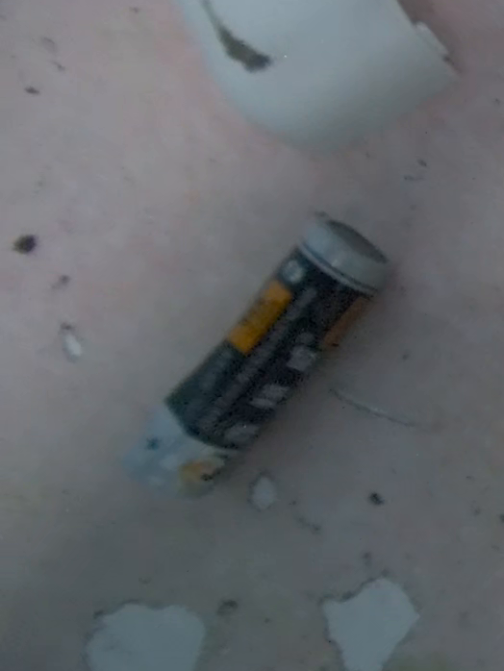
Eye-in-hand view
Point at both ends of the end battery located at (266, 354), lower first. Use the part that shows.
(159, 489) and (362, 234)
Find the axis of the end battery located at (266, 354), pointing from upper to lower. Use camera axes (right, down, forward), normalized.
x=-0.50, y=0.77, z=0.41
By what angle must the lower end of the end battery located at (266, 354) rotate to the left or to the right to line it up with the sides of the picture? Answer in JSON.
{"turn": "right", "degrees": 38}
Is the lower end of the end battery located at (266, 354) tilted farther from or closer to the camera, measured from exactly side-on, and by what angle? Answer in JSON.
{"direction": "farther", "degrees": 25}
